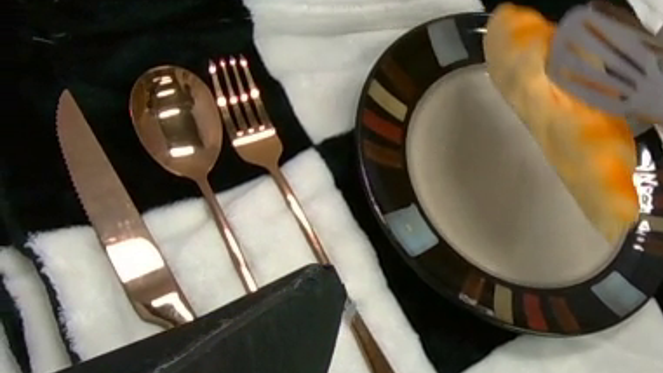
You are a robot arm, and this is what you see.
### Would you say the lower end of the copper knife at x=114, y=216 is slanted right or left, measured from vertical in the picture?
right

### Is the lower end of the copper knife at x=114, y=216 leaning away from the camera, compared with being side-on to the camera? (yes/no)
no

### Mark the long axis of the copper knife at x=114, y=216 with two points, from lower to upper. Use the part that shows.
x=172, y=329 and x=52, y=95

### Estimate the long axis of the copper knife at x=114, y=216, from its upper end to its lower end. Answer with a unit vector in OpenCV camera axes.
[0.45, 0.83, -0.32]

